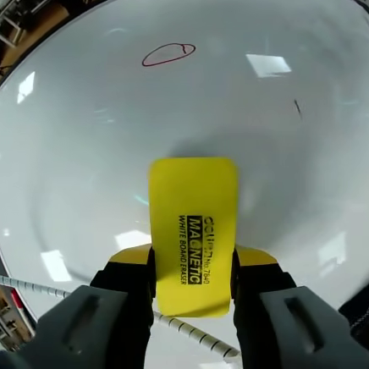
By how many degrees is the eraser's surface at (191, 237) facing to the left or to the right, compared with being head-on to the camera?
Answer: 0°
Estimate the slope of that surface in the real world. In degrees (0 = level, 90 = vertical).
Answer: 3°
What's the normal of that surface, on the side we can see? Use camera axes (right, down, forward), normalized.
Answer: [-0.05, 0.05, -1.00]
